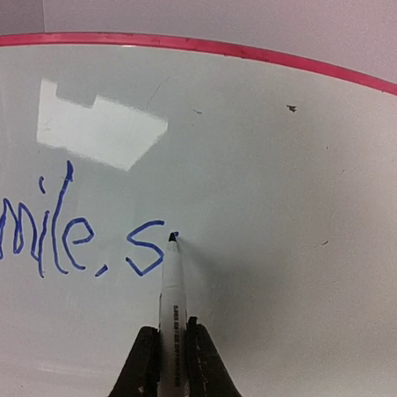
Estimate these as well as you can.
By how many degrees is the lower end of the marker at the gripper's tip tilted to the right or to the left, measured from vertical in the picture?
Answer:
1° right
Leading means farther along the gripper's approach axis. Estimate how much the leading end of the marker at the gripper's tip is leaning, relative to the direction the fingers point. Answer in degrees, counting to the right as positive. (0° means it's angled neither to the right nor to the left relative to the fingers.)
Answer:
0
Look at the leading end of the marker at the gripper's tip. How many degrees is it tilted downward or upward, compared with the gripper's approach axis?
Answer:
8° down
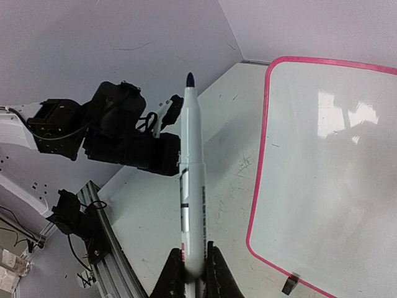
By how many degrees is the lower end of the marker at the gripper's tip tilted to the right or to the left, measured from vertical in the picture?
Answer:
1° right
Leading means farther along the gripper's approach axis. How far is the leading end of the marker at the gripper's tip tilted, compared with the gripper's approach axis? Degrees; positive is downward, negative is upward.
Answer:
-56
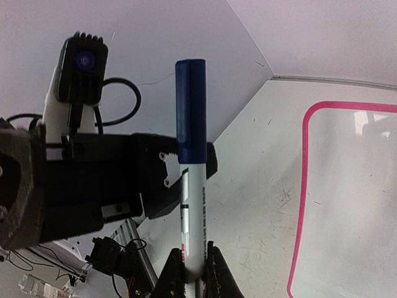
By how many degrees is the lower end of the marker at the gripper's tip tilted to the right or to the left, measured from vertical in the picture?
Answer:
1° right
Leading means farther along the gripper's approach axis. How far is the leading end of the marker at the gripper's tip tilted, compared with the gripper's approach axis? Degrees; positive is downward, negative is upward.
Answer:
-66
